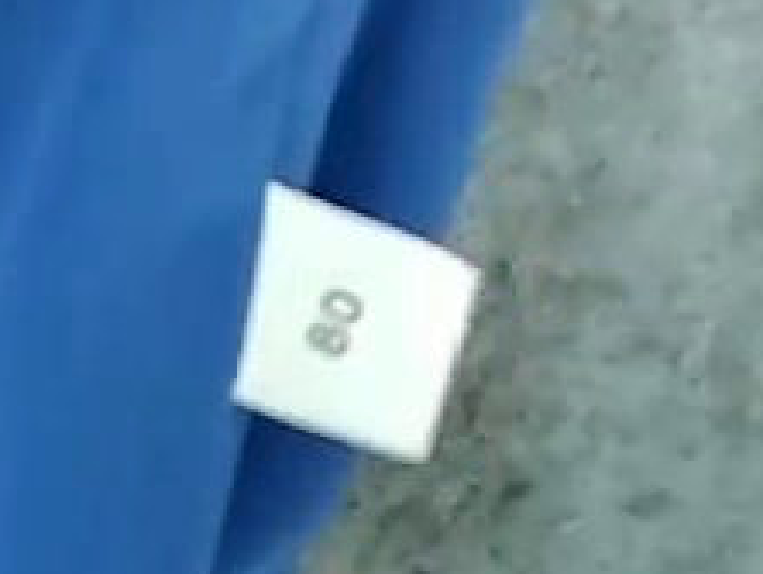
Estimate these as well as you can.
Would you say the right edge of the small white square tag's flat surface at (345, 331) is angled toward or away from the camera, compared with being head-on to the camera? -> away
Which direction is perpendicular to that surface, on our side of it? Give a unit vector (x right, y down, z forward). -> x=0.55, y=0.14, z=-0.82
